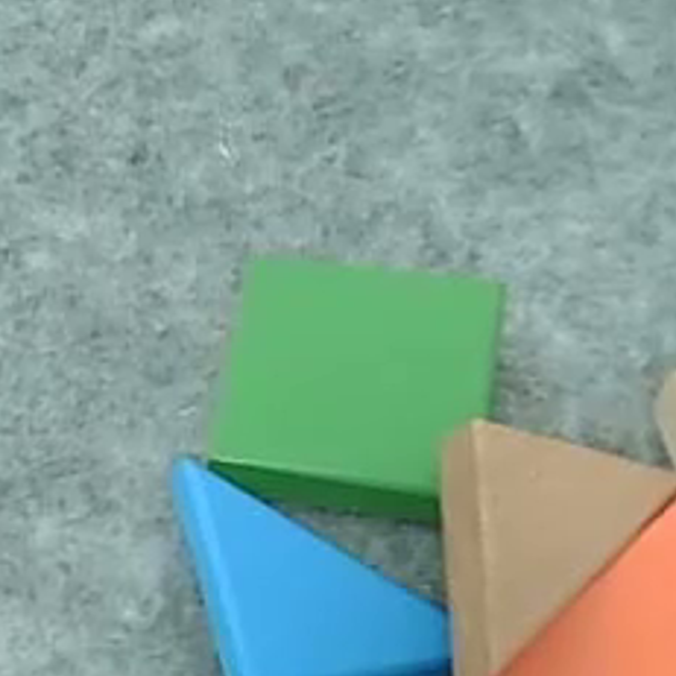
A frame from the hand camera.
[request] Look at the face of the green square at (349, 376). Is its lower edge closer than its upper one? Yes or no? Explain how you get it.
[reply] Normal (right, down, forward): [0.18, -0.54, -0.82]
Result: Yes.
